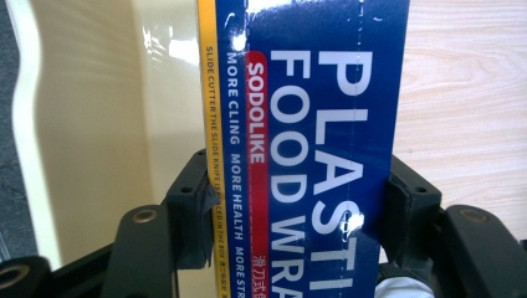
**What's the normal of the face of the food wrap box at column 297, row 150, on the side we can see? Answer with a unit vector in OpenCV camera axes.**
[0.06, 0.22, -0.97]

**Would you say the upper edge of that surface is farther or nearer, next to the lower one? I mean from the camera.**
Nearer.

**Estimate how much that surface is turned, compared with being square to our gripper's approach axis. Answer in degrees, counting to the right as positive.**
3

